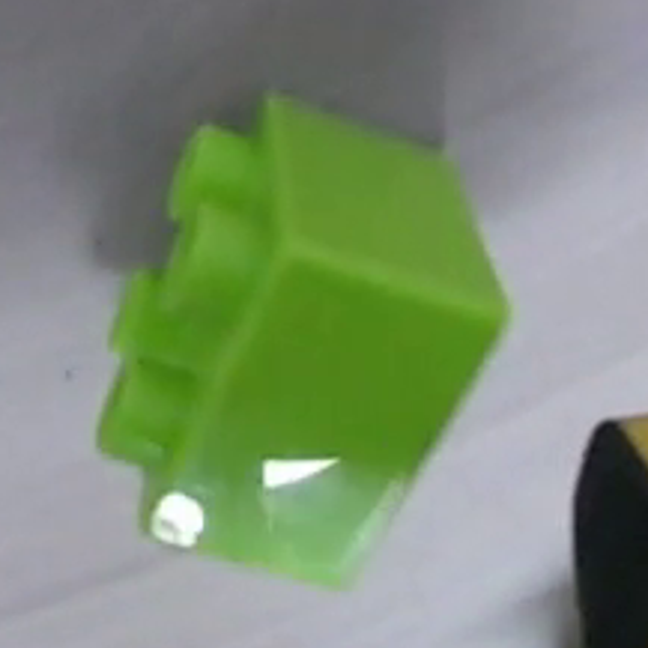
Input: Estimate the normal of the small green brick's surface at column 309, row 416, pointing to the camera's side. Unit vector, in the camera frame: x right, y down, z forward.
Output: x=0.11, y=0.49, z=-0.86
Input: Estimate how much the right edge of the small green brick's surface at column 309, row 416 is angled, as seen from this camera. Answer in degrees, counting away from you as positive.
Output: 6
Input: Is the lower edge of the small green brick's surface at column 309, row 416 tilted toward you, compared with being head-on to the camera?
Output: No
